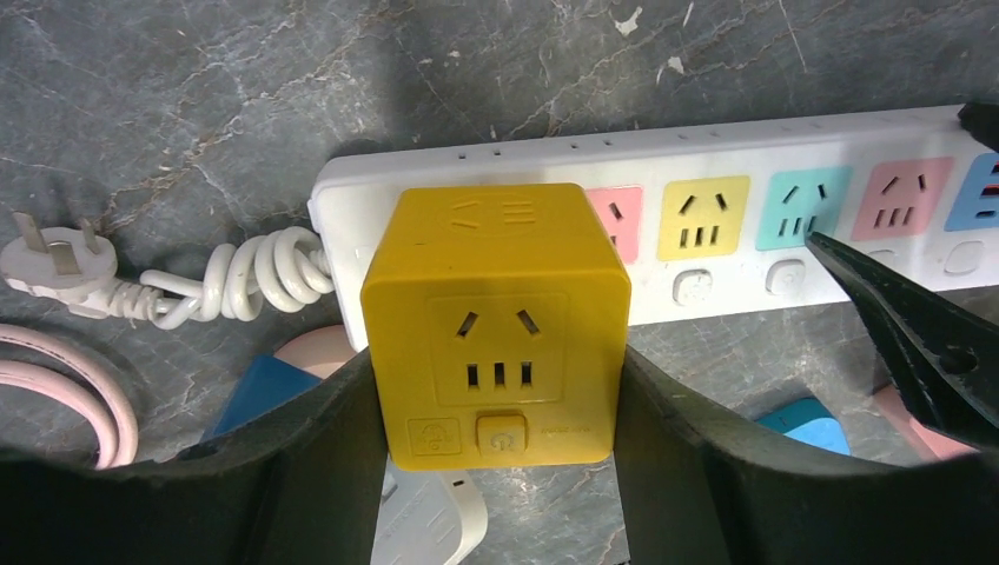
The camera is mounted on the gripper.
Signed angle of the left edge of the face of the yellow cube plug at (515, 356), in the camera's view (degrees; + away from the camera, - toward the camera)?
-3
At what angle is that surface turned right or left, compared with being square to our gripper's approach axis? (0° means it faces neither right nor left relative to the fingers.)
2° right
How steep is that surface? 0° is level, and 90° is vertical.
6°
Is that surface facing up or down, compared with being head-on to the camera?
down
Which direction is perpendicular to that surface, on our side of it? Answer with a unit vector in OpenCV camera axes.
[0.02, 0.45, -0.89]
